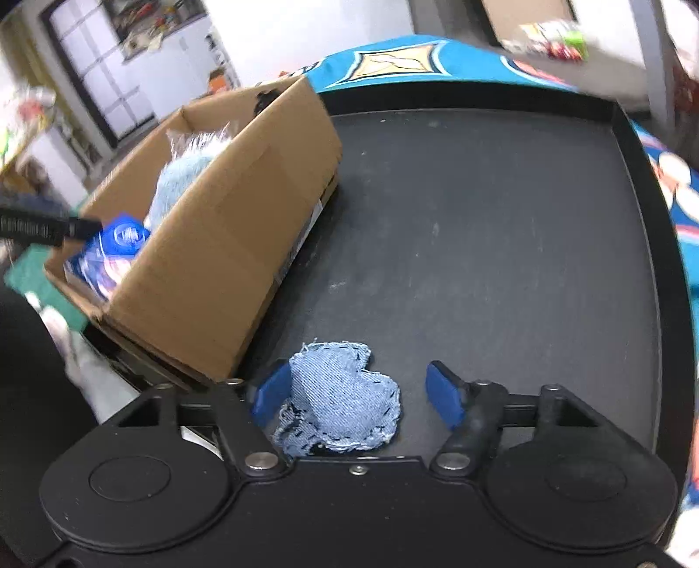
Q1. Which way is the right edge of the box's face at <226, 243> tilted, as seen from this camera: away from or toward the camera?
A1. Away.

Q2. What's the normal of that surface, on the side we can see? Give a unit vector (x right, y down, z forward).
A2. (0.86, 0.10, -0.50)

